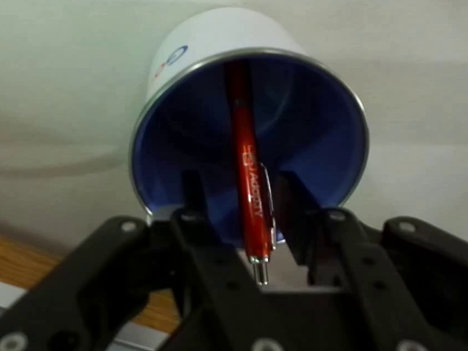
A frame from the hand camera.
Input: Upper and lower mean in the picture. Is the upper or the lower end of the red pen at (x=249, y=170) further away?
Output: upper
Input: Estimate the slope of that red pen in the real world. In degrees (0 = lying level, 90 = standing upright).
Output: 49 degrees
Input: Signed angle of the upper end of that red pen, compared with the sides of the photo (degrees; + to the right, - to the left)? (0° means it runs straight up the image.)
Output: -7
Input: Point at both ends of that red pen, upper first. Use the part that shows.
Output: (x=235, y=61) and (x=263, y=284)
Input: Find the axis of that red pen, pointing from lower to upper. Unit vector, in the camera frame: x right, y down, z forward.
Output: x=-0.11, y=-0.97, z=0.23
